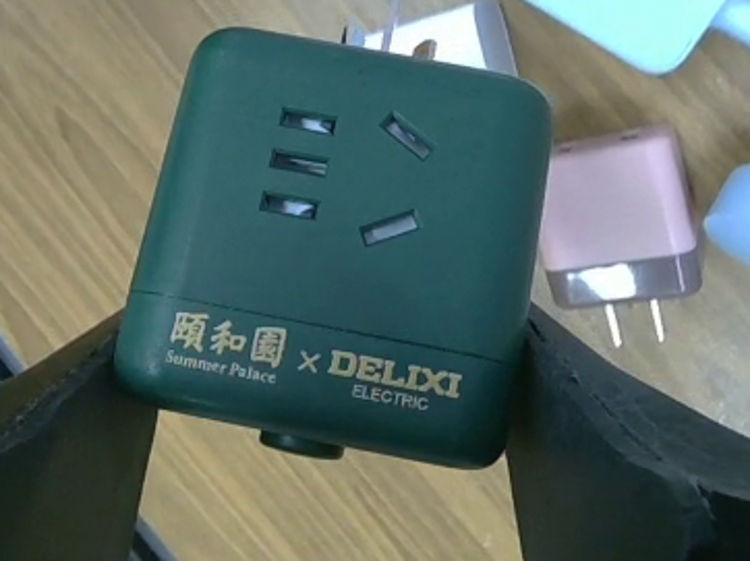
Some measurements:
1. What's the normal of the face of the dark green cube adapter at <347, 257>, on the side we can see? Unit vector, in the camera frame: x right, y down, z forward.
x=0.03, y=-0.07, z=-1.00
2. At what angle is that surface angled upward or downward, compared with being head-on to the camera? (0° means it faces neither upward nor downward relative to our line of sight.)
6 deg up
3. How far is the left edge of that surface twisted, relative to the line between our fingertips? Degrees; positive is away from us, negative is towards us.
-1
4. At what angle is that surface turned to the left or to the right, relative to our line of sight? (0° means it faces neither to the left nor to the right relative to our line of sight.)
0 deg
